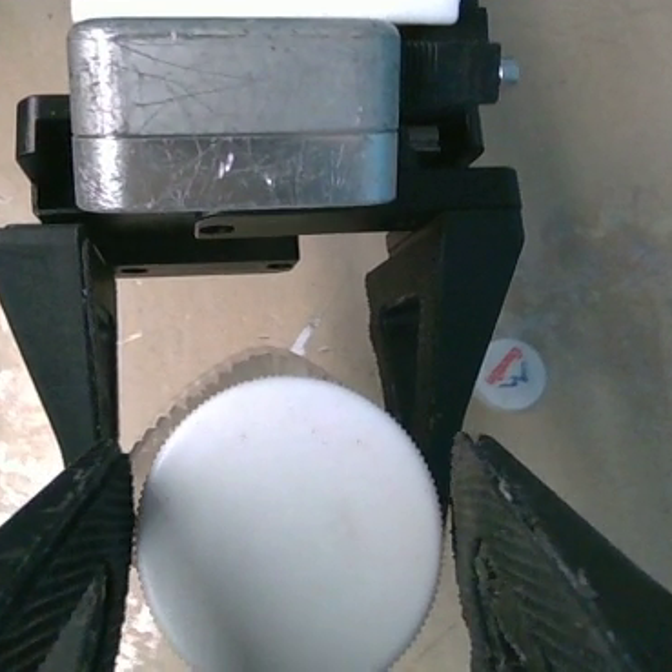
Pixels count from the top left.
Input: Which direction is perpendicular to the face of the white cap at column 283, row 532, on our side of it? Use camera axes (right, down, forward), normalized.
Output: x=0.13, y=-0.10, z=-0.99
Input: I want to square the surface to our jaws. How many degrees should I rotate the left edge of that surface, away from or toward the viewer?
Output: Turn it 4° away from the viewer
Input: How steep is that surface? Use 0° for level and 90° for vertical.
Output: 9°
